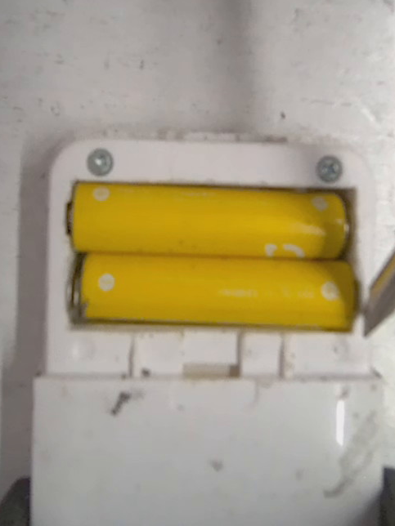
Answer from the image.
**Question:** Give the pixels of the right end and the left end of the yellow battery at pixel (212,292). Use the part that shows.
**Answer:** (356,297) and (73,288)

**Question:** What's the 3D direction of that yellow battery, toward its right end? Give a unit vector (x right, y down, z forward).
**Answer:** (1.00, 0.02, 0.04)

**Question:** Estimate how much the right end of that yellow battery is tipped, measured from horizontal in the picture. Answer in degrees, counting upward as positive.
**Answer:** -2

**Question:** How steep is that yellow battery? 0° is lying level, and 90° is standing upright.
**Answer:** 3°

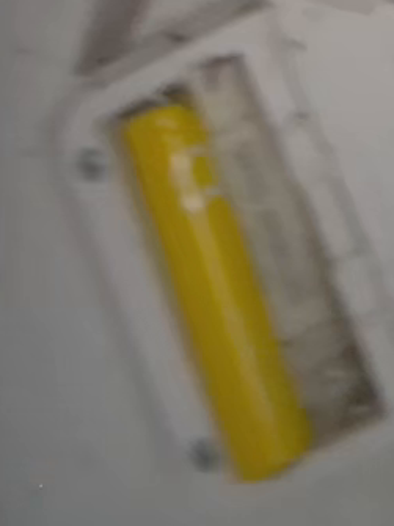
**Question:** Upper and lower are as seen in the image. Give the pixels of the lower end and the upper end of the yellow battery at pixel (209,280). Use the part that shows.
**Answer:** (277,473) and (149,106)

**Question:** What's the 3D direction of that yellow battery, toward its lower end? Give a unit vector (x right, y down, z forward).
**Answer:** (0.39, 0.90, 0.17)

